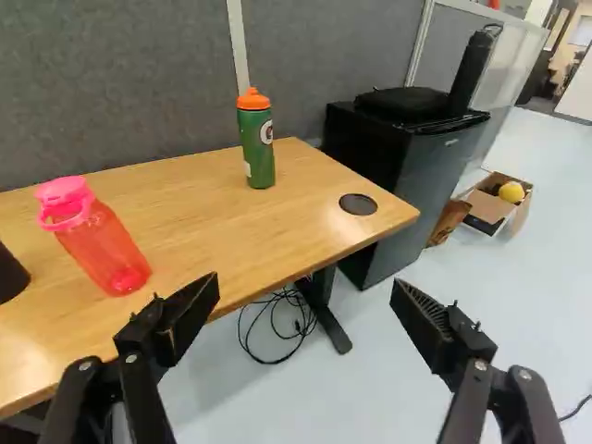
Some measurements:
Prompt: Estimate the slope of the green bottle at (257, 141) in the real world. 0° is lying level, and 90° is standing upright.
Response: 89°

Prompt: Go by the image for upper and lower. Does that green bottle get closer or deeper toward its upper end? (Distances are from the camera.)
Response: closer

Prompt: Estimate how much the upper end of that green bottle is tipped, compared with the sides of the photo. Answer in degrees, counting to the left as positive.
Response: 5

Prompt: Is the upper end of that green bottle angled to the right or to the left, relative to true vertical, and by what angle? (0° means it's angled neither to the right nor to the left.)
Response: 0°

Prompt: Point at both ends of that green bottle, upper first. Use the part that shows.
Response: (252, 87) and (262, 188)

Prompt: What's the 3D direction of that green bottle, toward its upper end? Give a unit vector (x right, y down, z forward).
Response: (0.01, -0.80, -0.60)

